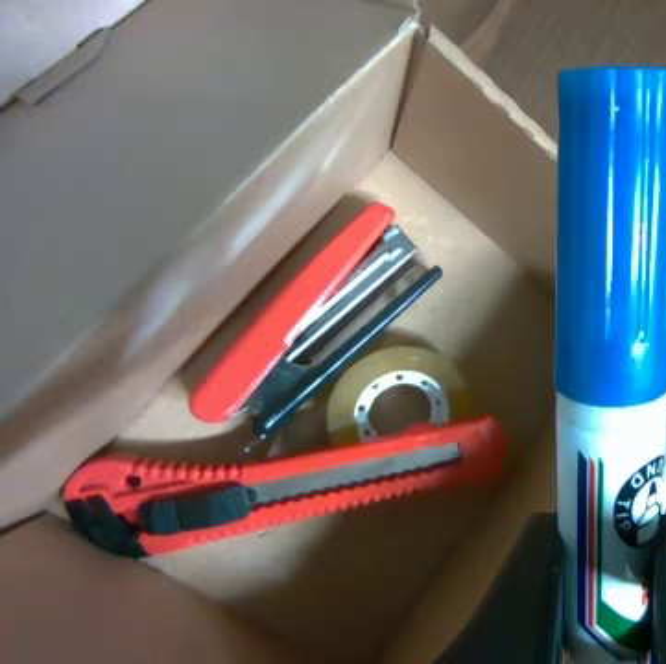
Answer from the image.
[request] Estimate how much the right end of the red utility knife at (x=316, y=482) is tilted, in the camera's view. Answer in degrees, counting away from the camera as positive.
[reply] -11
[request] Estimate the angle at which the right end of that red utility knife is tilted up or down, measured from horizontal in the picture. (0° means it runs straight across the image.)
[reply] 11 degrees up.
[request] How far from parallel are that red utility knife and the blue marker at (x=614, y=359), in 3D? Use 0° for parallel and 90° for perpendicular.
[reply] 82 degrees.
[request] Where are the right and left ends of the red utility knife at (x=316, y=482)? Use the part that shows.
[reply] (x=505, y=444) and (x=64, y=533)
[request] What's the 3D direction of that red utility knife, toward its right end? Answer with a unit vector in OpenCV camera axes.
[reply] x=0.98, y=-0.15, z=-0.12
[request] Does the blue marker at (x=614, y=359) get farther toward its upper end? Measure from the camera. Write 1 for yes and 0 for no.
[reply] 0
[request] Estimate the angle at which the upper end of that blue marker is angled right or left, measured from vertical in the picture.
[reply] 3 degrees right.
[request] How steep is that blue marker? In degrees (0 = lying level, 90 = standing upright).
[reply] 14 degrees.
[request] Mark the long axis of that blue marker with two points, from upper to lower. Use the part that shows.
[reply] (x=631, y=67) and (x=596, y=662)
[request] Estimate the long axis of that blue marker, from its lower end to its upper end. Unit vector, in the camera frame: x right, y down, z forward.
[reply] x=-0.02, y=-0.98, z=-0.18
